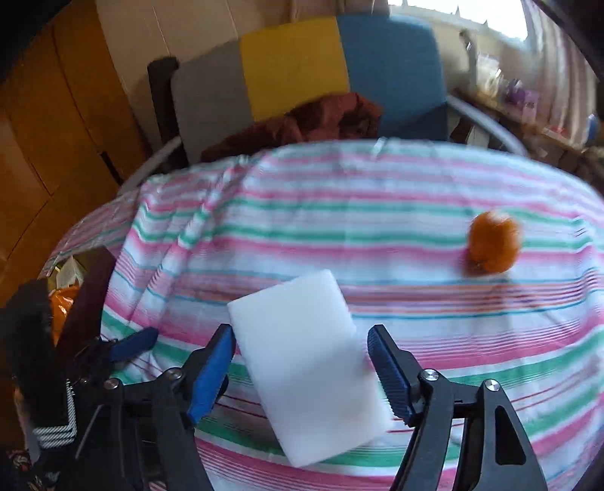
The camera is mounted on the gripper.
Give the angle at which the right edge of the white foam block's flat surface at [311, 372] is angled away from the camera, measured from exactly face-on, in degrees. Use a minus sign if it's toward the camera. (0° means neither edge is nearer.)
3
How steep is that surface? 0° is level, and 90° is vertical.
20°
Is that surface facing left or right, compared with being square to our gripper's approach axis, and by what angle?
right by 1°
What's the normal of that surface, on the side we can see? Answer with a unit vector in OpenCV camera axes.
x=0.02, y=-0.44, z=-0.90
